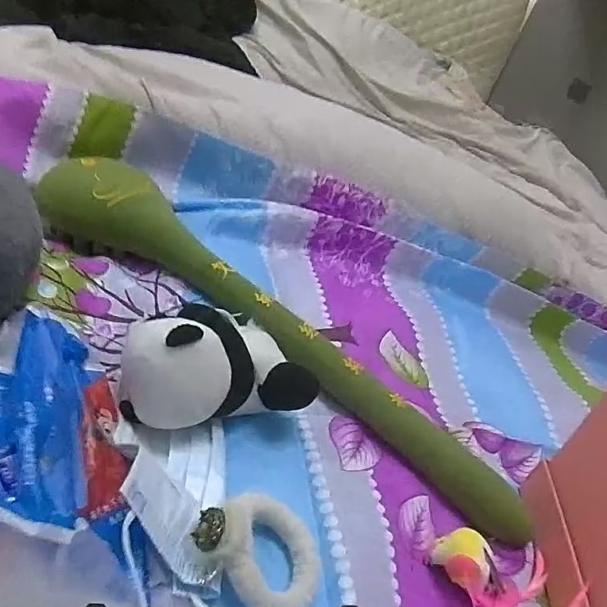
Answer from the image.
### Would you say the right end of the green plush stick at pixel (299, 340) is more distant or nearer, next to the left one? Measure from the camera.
Nearer.

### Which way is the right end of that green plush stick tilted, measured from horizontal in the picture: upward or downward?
Down.

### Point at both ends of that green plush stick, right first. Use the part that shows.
(529, 542) and (52, 162)

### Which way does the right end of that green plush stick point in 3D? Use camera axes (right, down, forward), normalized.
(0.76, 0.59, -0.29)

